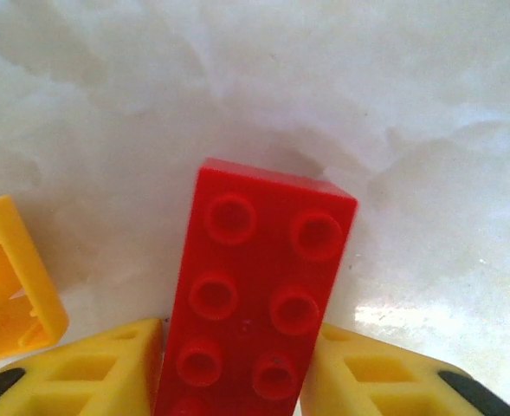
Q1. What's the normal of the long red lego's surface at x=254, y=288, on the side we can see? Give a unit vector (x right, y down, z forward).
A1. x=0.02, y=0.23, z=-0.97

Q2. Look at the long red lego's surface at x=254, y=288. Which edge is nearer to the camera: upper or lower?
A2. upper

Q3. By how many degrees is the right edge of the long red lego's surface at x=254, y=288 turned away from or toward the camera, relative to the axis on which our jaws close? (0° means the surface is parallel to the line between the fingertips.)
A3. 3° toward

